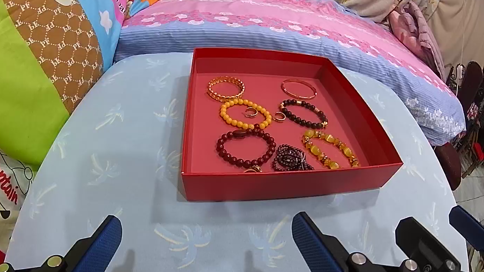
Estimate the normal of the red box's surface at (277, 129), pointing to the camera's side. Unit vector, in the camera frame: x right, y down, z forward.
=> (0.10, -0.69, -0.71)
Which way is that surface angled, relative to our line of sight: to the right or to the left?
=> right
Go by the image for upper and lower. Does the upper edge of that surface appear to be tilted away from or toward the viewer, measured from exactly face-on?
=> away
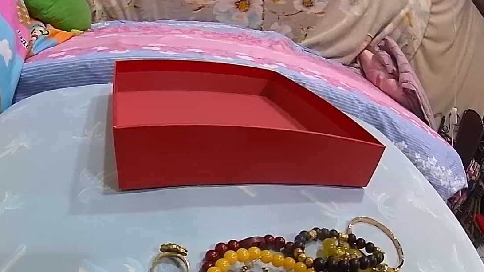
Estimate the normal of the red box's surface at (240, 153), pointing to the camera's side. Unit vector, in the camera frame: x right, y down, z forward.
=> (0.35, 0.48, -0.80)
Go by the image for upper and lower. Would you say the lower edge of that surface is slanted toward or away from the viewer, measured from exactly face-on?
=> away
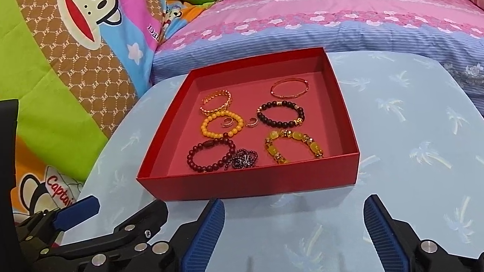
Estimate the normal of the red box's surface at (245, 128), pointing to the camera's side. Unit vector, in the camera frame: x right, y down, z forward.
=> (-0.29, -0.70, -0.65)
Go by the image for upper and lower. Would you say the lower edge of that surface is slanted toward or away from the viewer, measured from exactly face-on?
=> toward
